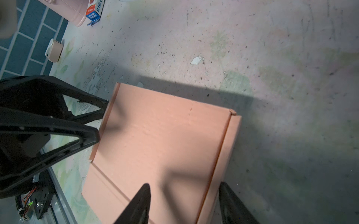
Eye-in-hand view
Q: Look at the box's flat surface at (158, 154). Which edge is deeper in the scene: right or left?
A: left
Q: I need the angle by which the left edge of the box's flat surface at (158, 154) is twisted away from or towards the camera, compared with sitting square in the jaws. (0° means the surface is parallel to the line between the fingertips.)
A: 29 degrees away
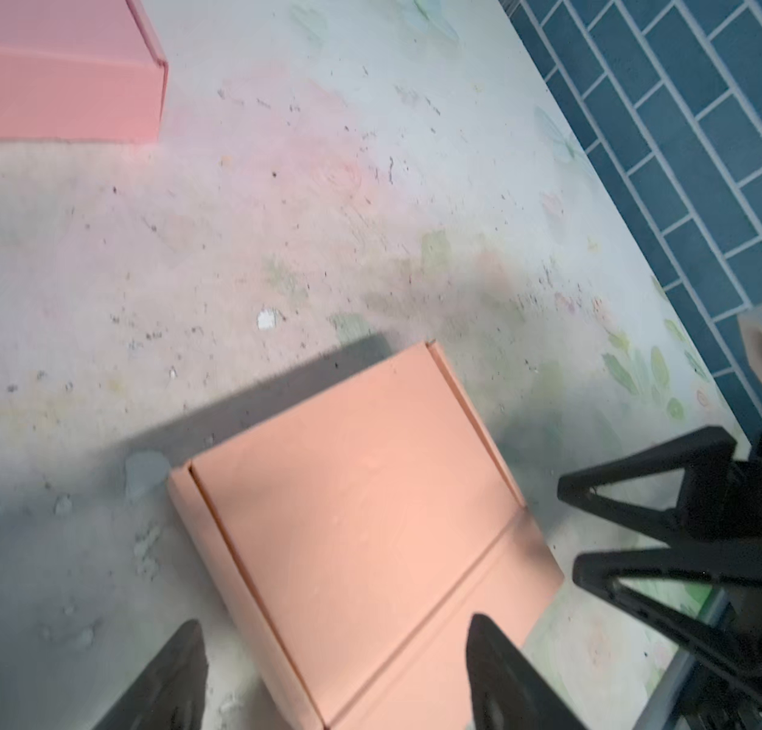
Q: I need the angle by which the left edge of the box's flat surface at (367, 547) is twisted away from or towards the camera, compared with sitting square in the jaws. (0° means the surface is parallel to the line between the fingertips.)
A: 26 degrees towards
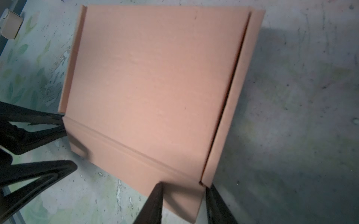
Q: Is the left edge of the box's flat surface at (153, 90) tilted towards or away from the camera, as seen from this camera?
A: away
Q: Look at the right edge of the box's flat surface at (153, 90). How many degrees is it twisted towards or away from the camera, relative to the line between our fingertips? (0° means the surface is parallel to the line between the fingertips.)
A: 22 degrees towards
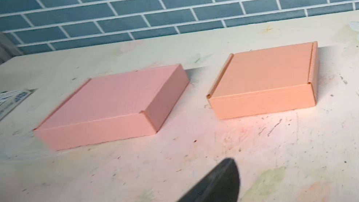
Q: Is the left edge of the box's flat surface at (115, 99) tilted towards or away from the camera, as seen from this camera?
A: away
